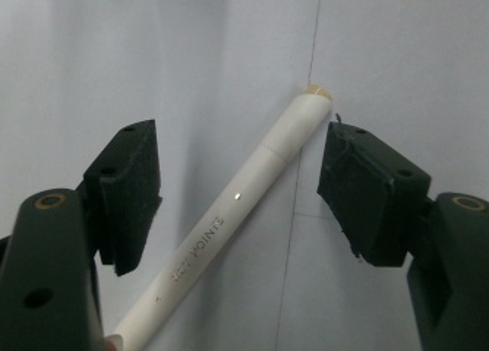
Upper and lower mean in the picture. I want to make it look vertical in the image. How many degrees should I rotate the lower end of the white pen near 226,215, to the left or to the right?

Turn it 38° to the right.

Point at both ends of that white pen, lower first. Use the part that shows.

121,350 and 323,90

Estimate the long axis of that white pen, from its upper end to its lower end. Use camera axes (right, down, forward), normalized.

(-0.61, 0.79, 0.01)

